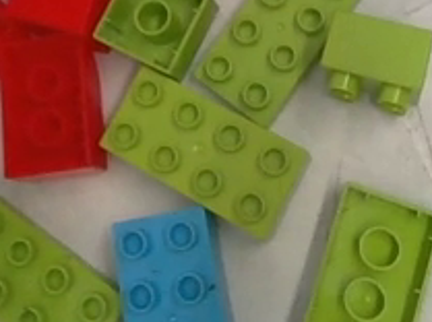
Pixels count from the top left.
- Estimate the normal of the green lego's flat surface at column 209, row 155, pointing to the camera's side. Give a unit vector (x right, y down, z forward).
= x=-0.18, y=-0.08, z=-0.98
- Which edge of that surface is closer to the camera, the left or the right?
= The right edge
